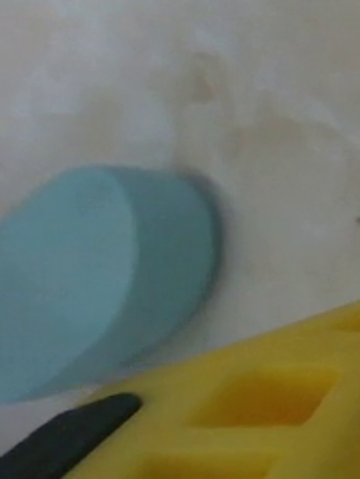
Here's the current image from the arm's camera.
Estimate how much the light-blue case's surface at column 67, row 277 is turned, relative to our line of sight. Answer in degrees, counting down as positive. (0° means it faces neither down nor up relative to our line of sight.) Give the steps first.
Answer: Normal (right, down, forward): [-0.73, 0.00, -0.68]
Result: 1
